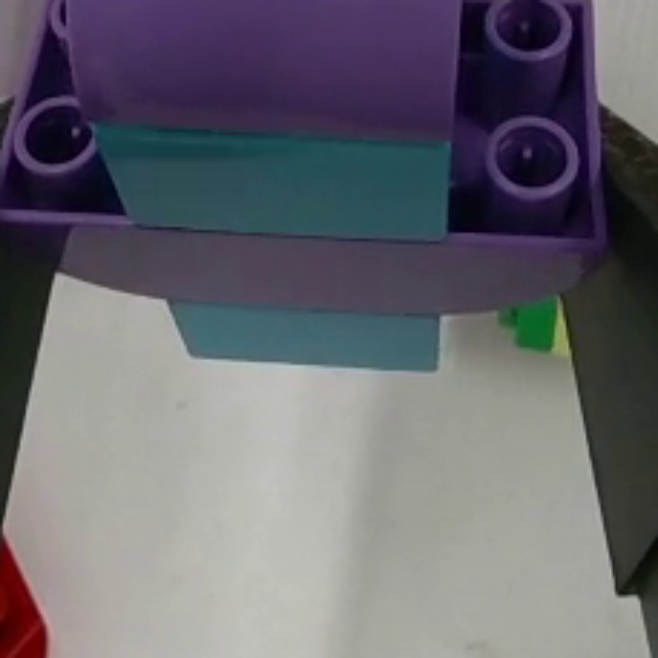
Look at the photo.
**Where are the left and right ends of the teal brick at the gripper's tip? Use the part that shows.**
(168, 330) and (438, 346)

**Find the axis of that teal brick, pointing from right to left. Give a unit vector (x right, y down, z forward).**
x=-1.00, y=-0.06, z=-0.04

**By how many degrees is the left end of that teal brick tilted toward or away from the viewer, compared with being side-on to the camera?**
toward by 1 degree

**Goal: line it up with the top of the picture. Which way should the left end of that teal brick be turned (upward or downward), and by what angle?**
turn it down by 3 degrees

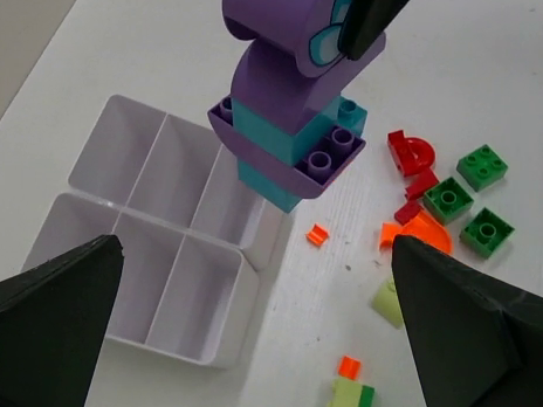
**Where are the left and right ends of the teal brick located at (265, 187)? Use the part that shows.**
(235, 165) and (294, 208)

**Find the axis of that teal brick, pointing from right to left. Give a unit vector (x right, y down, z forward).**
x=-0.79, y=-0.57, z=0.21

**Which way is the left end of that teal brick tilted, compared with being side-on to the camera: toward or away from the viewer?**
away

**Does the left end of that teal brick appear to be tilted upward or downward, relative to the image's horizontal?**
up

